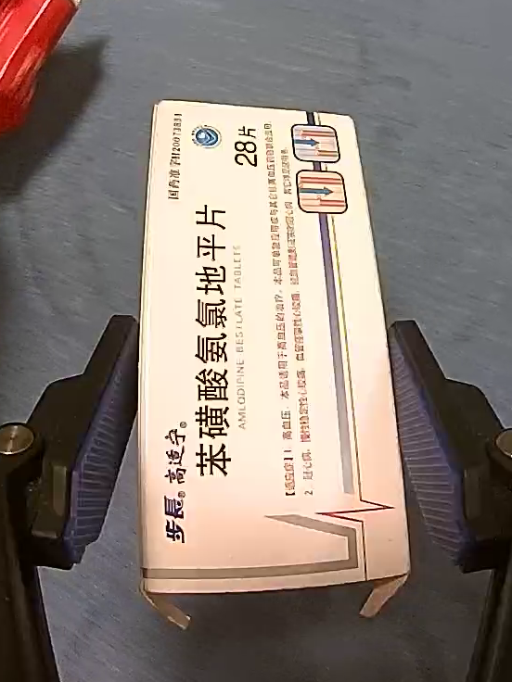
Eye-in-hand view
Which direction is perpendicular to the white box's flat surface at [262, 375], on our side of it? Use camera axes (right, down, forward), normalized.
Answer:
[0.11, -0.34, -0.93]
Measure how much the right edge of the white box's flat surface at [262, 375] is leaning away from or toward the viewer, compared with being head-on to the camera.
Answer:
7° away
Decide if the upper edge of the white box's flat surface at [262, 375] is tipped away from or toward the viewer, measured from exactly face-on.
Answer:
Away
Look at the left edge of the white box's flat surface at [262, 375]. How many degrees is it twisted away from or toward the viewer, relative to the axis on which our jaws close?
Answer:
6° toward
